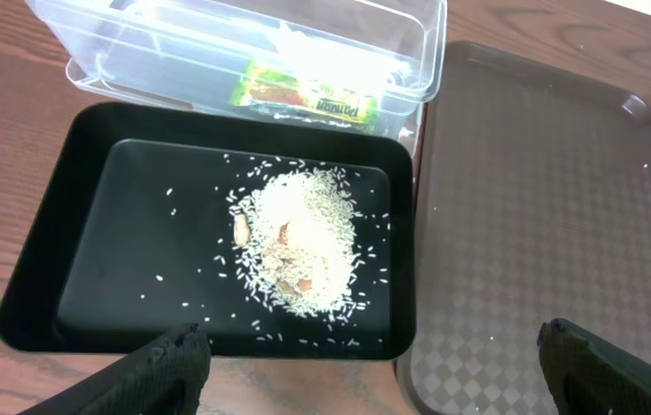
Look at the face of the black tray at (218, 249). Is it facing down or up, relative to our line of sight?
up
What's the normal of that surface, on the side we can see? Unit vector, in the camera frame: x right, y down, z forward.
x=0.09, y=-0.37, z=-0.92
